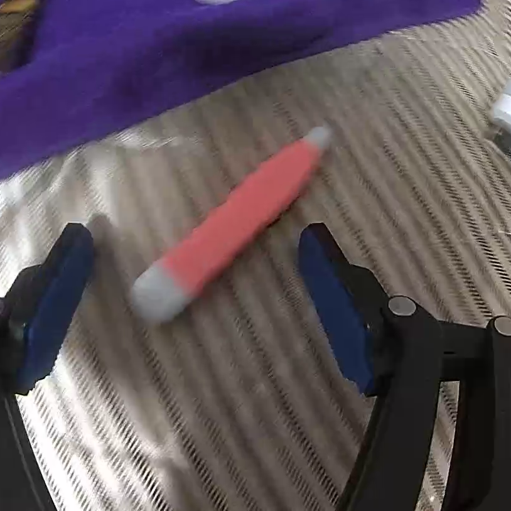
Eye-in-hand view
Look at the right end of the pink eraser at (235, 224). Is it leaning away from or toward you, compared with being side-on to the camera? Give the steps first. Ends: right (328, 128); left (137, 313)
Axis, left to right (right, down, forward): (0.67, -0.69, 0.26)
Result: away
